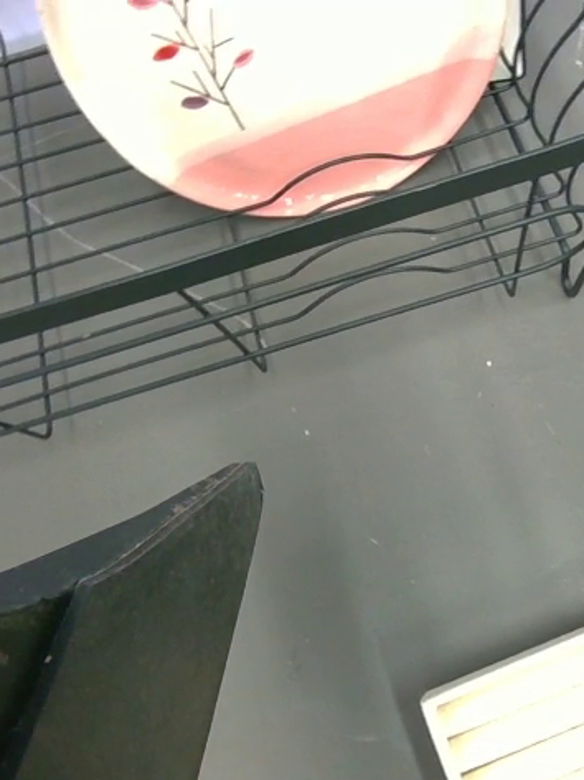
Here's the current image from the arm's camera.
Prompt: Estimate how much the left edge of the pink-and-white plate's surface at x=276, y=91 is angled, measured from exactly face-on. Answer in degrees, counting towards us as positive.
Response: 8

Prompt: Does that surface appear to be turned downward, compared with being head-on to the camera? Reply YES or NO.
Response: YES

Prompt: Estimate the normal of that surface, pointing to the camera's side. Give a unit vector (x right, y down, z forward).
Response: [0.16, 0.80, -0.58]

